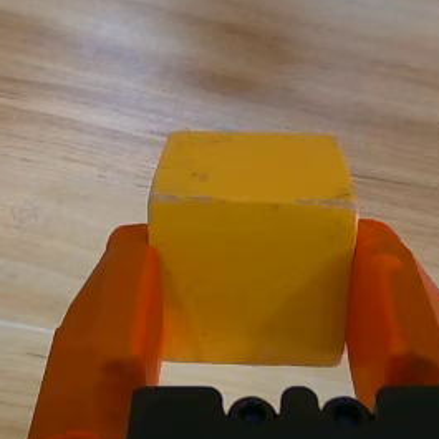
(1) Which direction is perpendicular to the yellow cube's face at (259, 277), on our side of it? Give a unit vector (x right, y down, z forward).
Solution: [-0.03, 0.43, -0.90]
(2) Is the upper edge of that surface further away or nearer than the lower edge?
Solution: nearer
